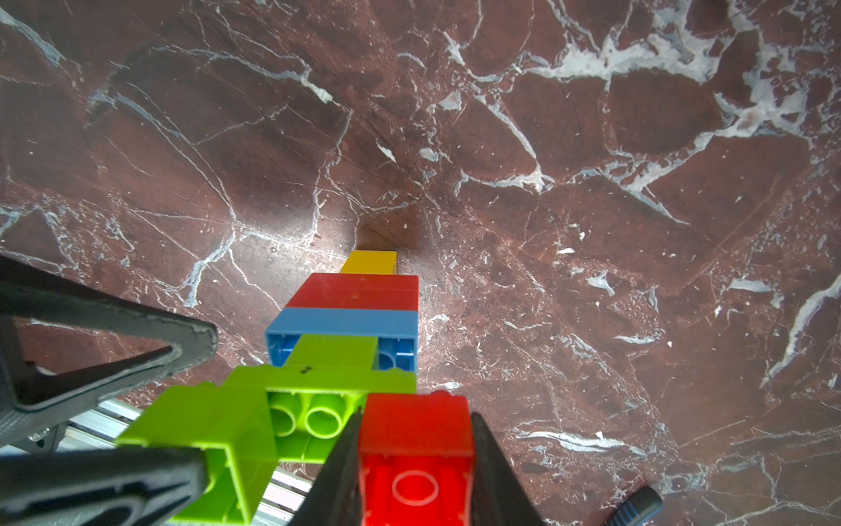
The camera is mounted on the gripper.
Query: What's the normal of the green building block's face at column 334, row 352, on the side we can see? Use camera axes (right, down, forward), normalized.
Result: (0.02, -0.92, -0.40)
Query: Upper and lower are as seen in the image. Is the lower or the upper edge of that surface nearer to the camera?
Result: lower
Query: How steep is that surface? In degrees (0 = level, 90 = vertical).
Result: 88 degrees
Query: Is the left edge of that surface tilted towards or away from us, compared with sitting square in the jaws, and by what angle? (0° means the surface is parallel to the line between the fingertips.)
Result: towards by 1 degree
